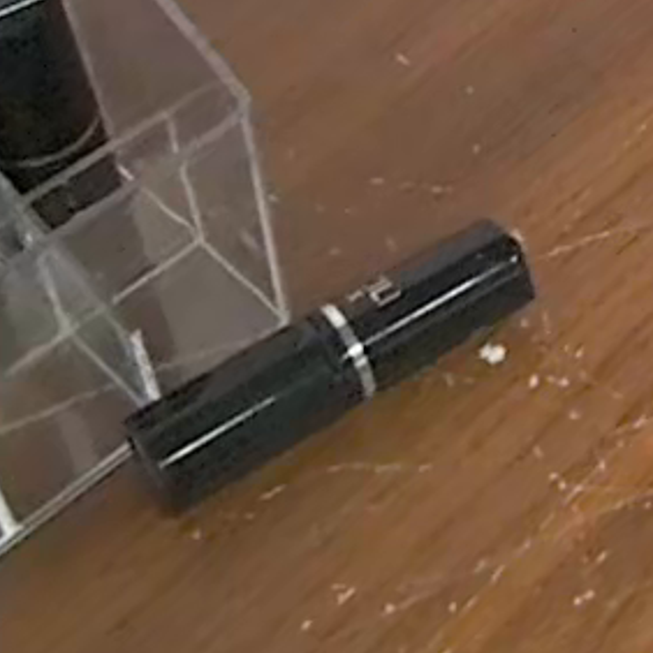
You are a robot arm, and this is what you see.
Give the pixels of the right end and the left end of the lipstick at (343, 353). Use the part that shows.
(521, 247) and (144, 473)
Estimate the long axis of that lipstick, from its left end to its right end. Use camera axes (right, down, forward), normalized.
[0.87, -0.48, 0.14]
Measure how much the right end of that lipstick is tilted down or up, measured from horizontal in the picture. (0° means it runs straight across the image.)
31 deg up
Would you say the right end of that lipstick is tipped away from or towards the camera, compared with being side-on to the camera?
Away
